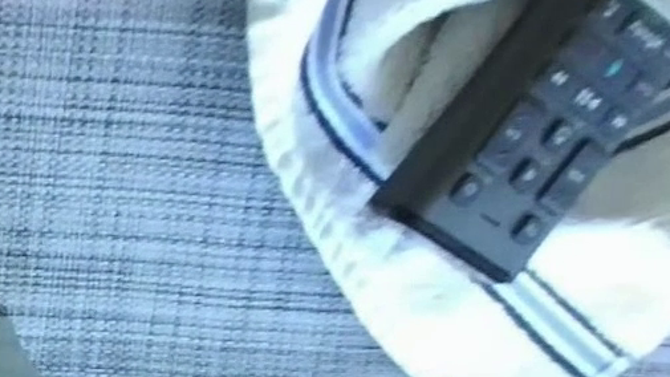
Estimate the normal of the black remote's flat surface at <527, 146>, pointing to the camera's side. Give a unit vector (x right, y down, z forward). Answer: [0.43, 0.18, -0.89]
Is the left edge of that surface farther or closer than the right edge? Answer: closer
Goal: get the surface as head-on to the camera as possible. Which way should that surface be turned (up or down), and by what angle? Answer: turn it up by 12 degrees
